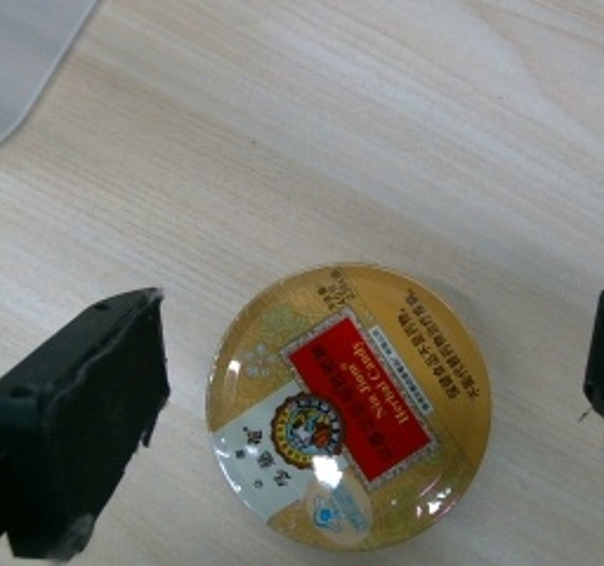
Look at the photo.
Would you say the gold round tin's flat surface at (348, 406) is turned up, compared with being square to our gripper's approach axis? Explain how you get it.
Normal (right, down, forward): x=-0.09, y=-0.09, z=-0.99
Fingers: x=0.05, y=-0.30, z=0.95
Result: Yes
